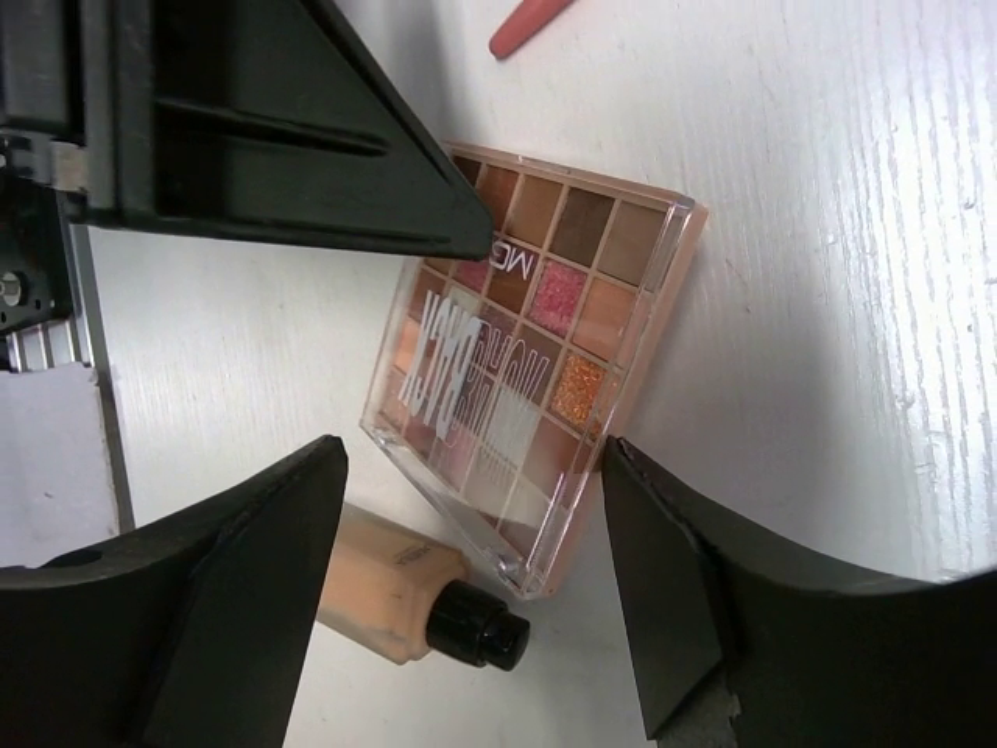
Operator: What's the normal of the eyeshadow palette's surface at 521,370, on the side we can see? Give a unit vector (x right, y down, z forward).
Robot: [-0.71, -0.04, -0.70]
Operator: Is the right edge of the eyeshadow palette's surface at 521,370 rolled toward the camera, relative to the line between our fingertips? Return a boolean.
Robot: True
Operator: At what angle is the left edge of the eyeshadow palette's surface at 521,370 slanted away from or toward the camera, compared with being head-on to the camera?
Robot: 43 degrees away from the camera
